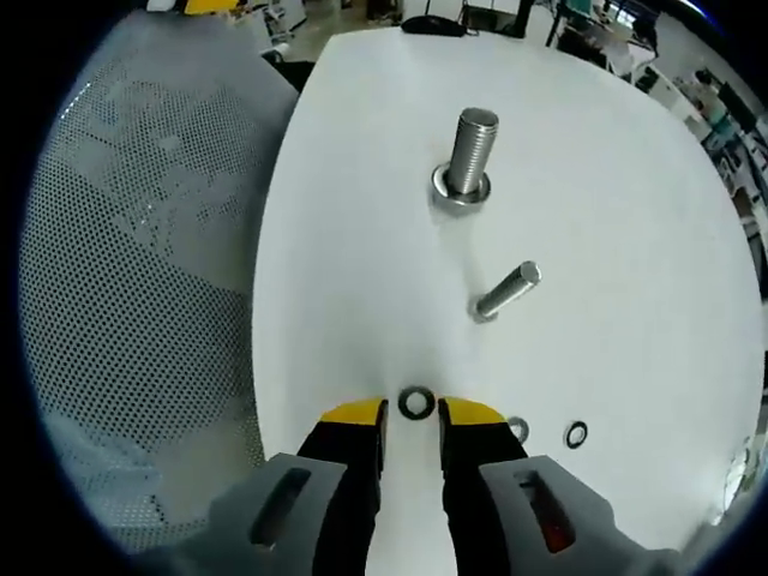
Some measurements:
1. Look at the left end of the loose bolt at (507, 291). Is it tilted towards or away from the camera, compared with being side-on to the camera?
away
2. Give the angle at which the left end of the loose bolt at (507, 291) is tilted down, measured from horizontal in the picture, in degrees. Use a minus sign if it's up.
38
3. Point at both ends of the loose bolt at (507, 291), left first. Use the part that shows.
(476, 314) and (538, 266)
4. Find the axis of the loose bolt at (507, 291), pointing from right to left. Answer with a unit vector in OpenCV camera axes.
x=0.08, y=0.30, z=0.95
